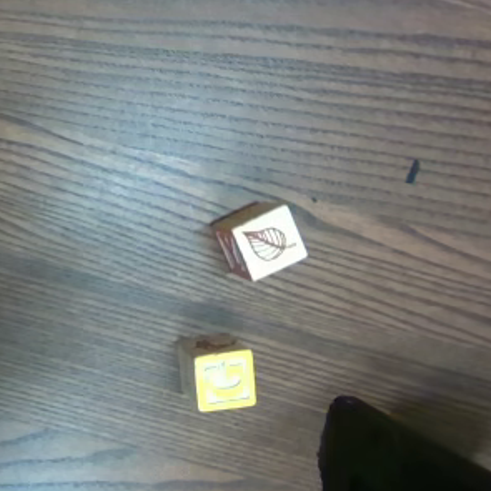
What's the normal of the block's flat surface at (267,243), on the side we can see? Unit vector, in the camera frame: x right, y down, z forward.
[0.38, 0.10, -0.92]

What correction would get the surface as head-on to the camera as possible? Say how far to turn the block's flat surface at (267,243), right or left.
turn it 24° left

